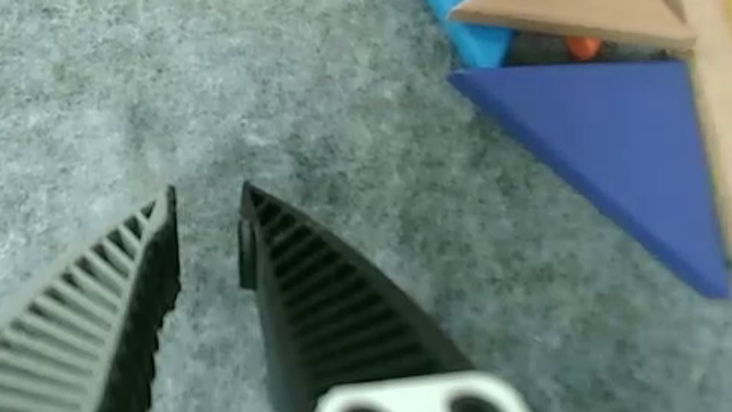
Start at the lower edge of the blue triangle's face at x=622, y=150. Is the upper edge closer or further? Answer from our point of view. Further
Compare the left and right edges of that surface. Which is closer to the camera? The left edge
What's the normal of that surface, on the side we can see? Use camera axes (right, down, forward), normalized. [0.17, -0.09, -0.98]
